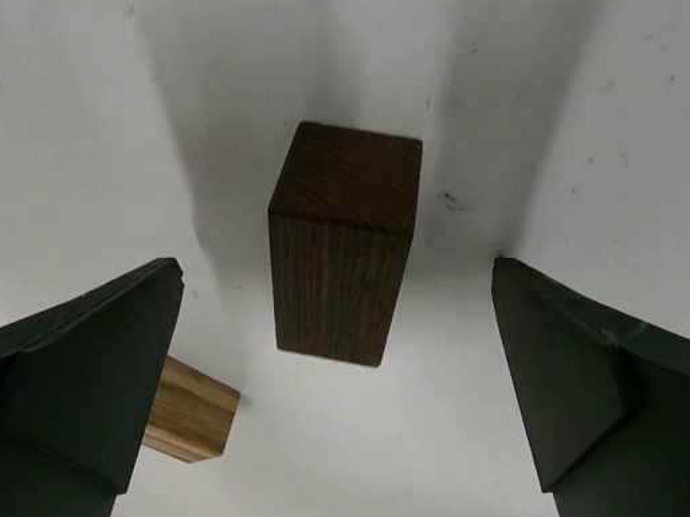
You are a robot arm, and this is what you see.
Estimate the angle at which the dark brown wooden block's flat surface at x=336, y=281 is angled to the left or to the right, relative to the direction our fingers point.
10° to the left.

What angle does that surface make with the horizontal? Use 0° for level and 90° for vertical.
1°.

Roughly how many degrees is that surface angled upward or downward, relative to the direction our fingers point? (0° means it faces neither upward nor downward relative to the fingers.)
4° upward.

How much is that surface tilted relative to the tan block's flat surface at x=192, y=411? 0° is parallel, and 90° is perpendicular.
85°.

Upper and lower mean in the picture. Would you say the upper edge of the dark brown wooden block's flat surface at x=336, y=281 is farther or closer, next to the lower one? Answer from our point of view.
Closer.

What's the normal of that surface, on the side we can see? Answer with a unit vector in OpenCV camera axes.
x=-0.17, y=0.78, z=-0.60

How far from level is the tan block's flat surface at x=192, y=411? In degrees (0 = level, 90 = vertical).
85°.

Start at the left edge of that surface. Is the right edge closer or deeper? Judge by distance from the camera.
Deeper.

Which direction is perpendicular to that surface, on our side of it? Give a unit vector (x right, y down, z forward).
x=0.65, y=-0.28, z=-0.70

